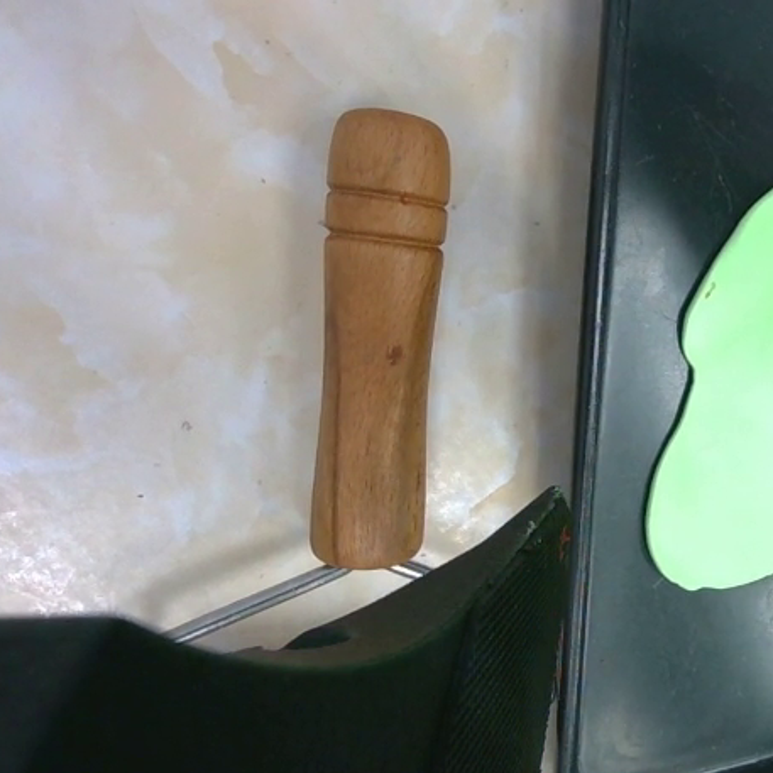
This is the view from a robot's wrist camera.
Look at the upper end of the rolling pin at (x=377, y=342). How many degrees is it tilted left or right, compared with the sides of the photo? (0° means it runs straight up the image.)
5 degrees right

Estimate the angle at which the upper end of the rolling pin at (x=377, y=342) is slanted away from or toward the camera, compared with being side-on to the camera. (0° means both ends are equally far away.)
7 degrees toward the camera

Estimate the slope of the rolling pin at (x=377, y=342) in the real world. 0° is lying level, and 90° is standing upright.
1 degree

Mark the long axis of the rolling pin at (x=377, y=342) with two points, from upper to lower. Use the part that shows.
(x=397, y=112) and (x=359, y=567)

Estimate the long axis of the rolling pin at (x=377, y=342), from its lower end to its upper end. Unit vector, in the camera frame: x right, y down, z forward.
(0.08, -0.98, -0.16)

